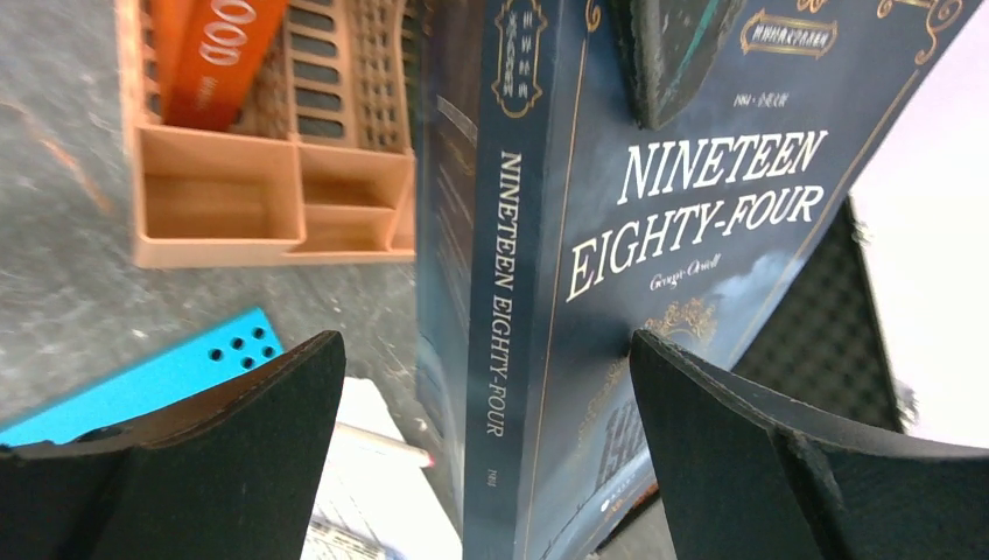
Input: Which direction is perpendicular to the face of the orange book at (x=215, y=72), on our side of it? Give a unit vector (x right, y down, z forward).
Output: [0.13, 0.99, -0.10]
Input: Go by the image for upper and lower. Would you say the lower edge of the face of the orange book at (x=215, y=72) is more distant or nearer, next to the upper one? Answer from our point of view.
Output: More distant.
